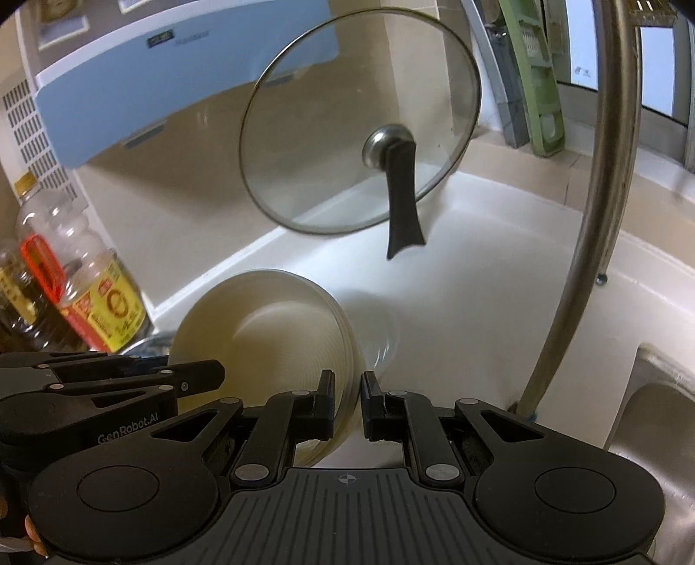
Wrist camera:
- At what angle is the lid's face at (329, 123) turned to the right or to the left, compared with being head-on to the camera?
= 37 degrees to the right
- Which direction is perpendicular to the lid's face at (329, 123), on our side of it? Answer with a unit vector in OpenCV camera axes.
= (0.65, 0.37, -0.66)
